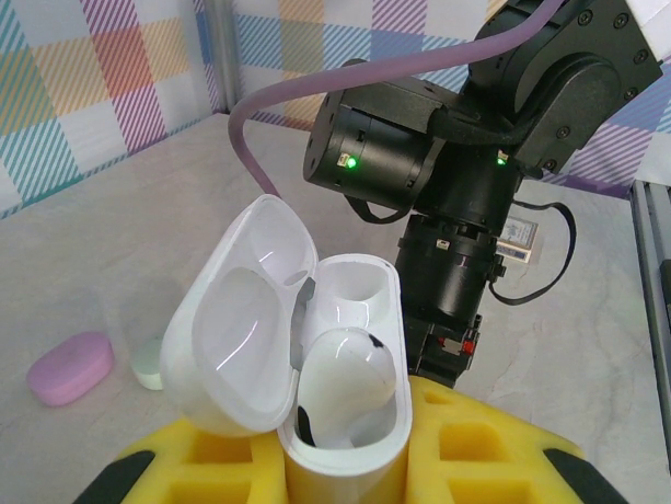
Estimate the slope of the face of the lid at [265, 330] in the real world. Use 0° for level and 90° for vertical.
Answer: 48 degrees
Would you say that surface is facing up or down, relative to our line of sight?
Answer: up
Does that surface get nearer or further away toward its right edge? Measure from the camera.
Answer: further away
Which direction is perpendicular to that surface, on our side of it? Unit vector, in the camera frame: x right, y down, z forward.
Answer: [0.75, -0.54, -0.38]
